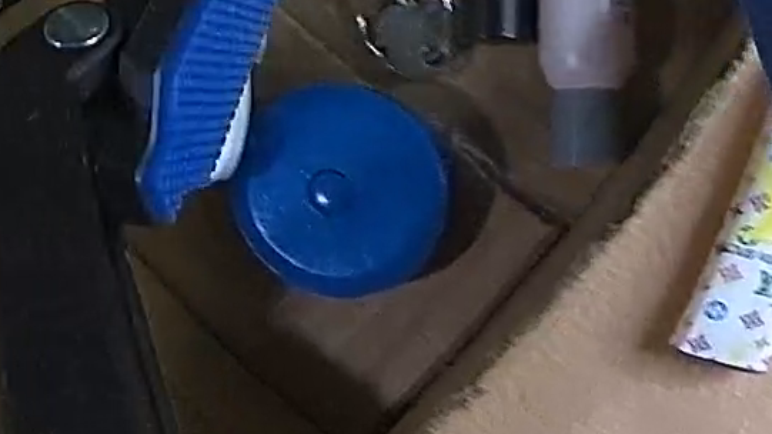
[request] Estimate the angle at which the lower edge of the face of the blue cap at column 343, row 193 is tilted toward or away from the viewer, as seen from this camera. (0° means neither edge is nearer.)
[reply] 2° away.
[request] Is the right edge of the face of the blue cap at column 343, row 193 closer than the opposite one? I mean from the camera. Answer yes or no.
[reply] Yes.
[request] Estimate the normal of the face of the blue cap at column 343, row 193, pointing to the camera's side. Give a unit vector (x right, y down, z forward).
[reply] [-0.26, 0.06, -0.96]
